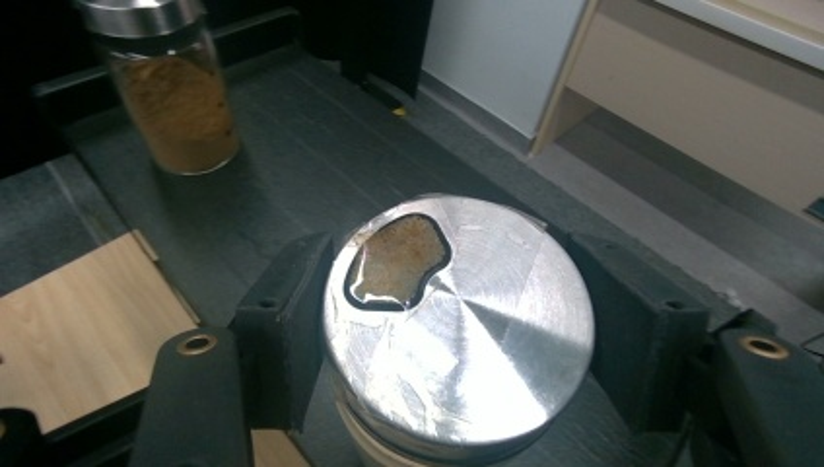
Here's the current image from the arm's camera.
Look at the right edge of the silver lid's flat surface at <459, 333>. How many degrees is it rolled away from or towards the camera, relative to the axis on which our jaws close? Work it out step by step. Normal (right, down, forward): (0.00, -0.57, -0.82)
Line between the fingertips: (1.00, 0.01, 0.01)
Result: 1 degree towards
